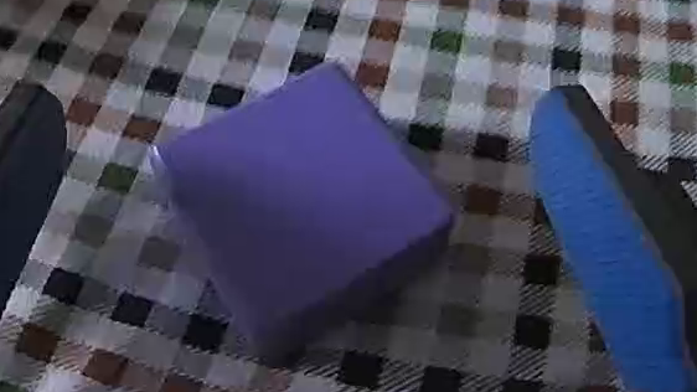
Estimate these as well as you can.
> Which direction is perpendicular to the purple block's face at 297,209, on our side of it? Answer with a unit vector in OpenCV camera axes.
x=0.01, y=-0.44, z=-0.90
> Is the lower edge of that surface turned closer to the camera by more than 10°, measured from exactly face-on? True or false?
True
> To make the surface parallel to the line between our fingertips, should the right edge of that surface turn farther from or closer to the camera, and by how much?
Turn it 3° farther from the camera
